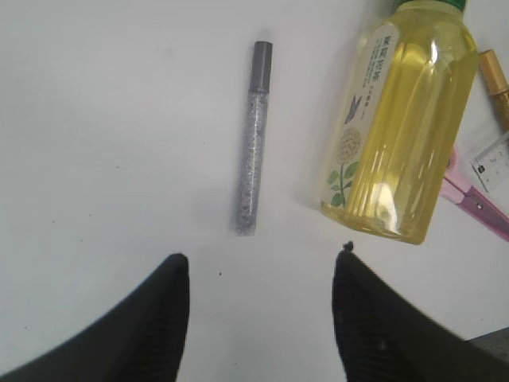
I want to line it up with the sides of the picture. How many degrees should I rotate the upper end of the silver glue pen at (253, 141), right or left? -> turn it left by 6°
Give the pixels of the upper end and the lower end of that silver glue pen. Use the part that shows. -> (263, 41) and (244, 235)
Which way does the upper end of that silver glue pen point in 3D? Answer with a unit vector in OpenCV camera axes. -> (0.10, -0.99, -0.12)
